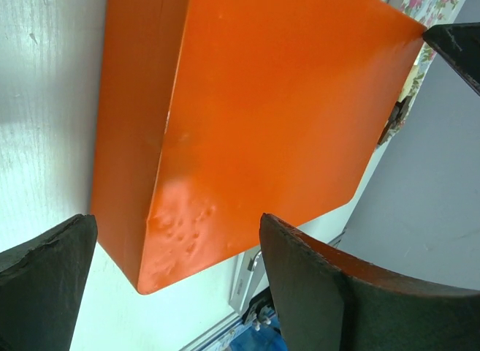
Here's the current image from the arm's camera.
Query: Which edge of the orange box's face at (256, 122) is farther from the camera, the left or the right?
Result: The right edge
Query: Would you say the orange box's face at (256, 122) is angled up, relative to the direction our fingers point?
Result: Yes
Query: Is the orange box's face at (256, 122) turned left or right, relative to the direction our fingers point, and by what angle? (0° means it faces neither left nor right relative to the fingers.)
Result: 40° right
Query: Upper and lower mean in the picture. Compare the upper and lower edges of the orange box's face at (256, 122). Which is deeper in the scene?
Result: The lower edge
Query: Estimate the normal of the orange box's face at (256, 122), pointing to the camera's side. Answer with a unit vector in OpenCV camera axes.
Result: (0.73, 0.44, -0.52)
